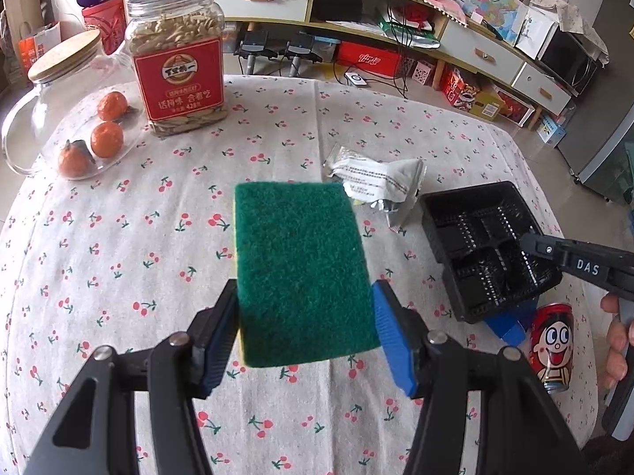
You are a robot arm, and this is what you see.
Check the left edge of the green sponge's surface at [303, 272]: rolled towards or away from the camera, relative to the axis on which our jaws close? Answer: Towards the camera.
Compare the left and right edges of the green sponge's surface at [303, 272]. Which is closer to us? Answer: The left edge.
